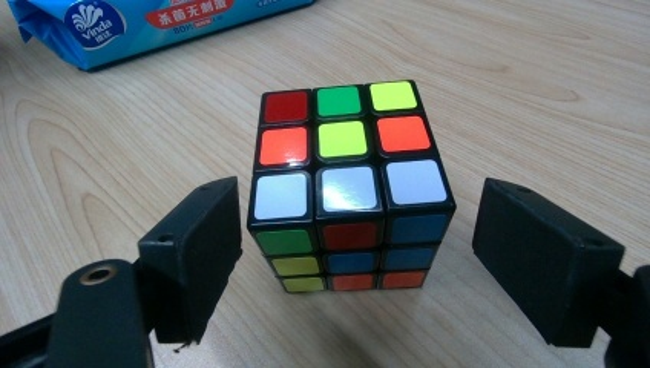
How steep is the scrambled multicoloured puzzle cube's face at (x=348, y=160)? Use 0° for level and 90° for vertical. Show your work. Normal (right, down, forward): x=-0.09, y=-0.53, z=-0.84
Up: x=-0.08, y=-0.59, z=-0.80
Result: 4 deg
